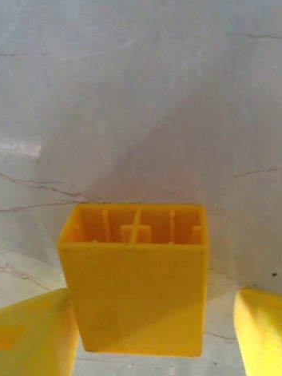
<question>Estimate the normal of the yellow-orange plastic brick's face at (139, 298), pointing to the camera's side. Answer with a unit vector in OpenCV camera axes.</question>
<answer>x=-0.14, y=0.49, z=-0.86</answer>
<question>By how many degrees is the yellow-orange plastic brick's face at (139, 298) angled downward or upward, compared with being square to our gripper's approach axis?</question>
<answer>Down by 3 deg</answer>
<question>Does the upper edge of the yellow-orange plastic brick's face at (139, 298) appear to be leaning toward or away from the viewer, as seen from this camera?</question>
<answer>Toward</answer>
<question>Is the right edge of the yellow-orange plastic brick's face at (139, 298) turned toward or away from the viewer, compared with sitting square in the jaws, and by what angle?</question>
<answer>Toward by 6 deg</answer>
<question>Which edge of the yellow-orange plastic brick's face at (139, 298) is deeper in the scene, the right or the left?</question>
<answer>Left</answer>
